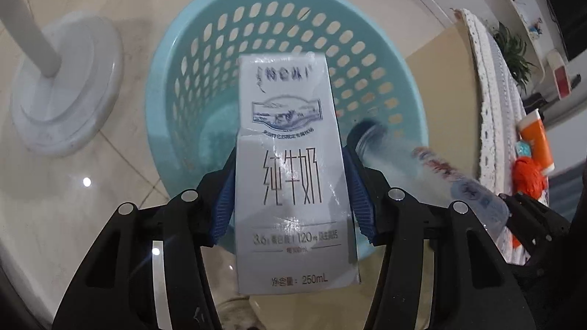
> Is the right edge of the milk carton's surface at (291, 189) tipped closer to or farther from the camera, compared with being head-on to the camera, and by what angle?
farther by 3°
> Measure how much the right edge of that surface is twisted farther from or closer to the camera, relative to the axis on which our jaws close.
farther by 3°
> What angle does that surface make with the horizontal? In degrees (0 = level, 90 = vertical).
21°
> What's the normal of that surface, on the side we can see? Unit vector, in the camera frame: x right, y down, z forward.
(0.07, -0.23, -0.97)
